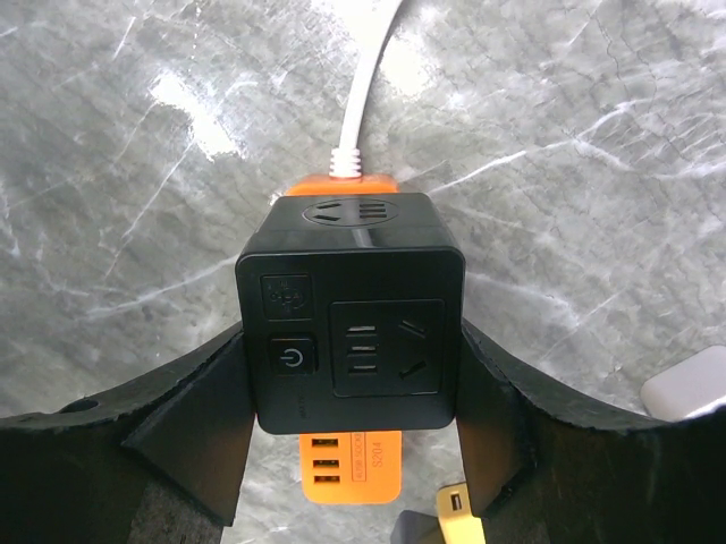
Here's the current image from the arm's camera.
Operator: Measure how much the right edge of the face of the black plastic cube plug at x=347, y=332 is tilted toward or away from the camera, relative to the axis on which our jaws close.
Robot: away from the camera by 2°
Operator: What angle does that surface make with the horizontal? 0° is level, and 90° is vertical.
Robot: 5°
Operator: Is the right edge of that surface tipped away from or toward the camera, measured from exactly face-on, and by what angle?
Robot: toward the camera by 1°
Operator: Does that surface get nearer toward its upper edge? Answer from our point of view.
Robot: yes
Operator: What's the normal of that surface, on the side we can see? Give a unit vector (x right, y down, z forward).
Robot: x=0.01, y=0.37, z=-0.93
